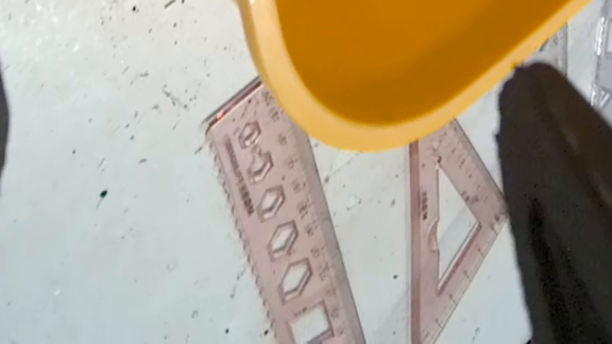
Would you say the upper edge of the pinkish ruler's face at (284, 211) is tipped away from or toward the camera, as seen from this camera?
Toward the camera
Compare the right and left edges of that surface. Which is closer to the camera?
The left edge
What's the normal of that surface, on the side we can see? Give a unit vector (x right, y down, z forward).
x=0.59, y=0.56, z=-0.58
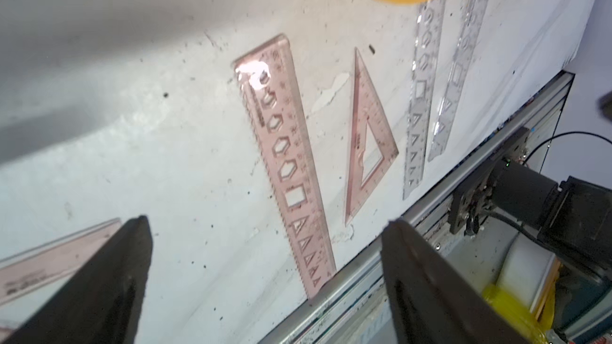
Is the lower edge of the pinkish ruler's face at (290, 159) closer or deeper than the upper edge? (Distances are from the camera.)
Deeper
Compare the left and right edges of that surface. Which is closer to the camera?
The left edge
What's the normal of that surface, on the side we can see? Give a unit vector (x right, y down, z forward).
x=0.64, y=0.53, z=-0.56
